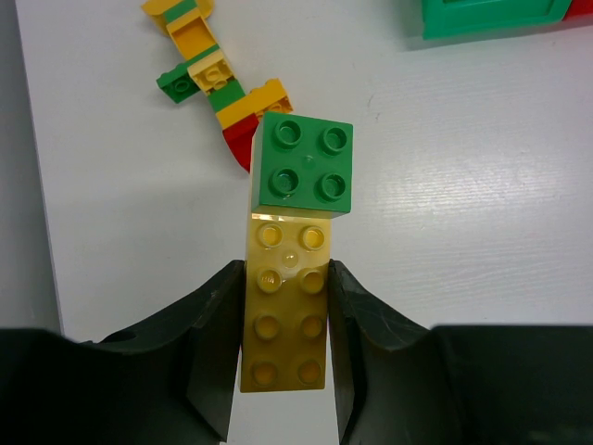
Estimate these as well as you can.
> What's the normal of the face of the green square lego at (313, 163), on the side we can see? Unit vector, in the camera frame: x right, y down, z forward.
[0.23, -0.05, -0.97]
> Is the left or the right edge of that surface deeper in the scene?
Right.
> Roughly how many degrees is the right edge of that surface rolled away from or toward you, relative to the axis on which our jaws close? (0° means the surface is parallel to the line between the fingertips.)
14 deg away.
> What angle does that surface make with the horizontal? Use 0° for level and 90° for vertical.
18 deg.
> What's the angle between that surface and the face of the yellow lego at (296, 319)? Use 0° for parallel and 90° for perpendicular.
3 deg.
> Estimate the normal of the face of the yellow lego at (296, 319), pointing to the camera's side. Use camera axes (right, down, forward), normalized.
[0.18, -0.08, -0.98]
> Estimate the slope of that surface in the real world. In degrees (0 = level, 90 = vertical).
16 deg.
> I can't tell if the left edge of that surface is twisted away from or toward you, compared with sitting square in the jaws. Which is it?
Toward.
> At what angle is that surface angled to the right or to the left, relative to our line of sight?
10 deg right.
